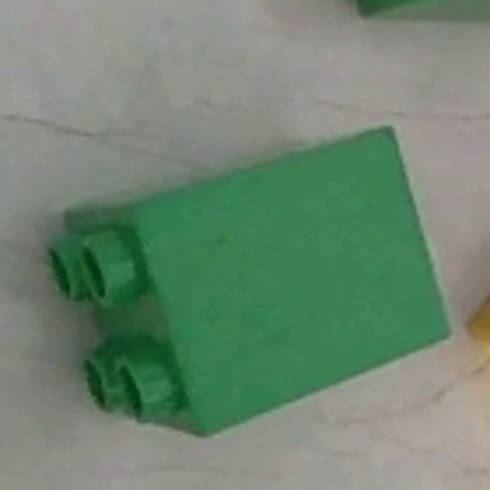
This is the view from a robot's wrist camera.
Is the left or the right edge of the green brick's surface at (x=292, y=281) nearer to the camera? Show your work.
Normal (right, down, forward): (0.36, -0.02, -0.93)
Result: The left edge
